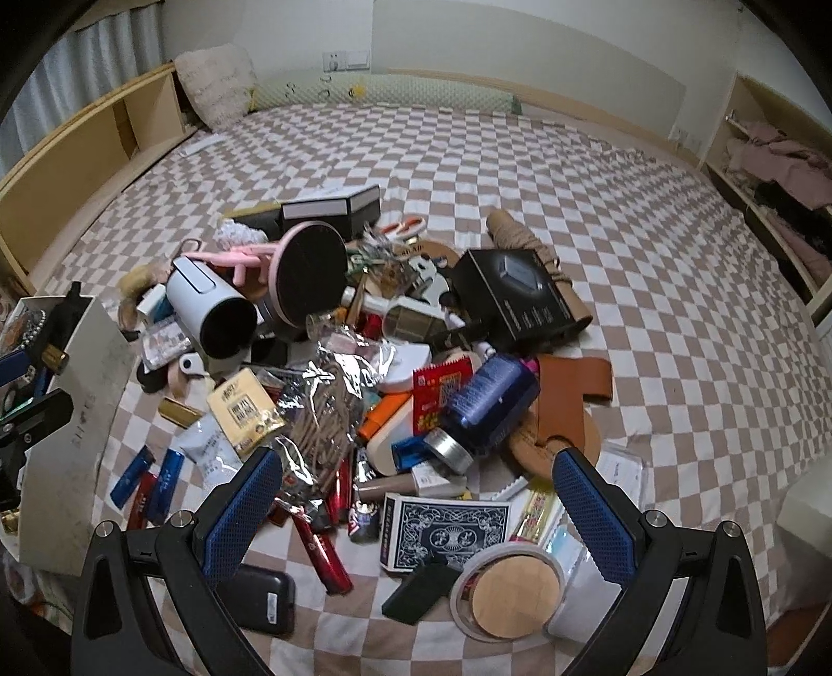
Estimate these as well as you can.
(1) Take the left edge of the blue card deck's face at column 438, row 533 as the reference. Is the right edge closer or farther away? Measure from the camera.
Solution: farther away
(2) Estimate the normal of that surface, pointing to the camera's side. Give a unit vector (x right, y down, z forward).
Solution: x=0.16, y=-0.33, z=-0.93
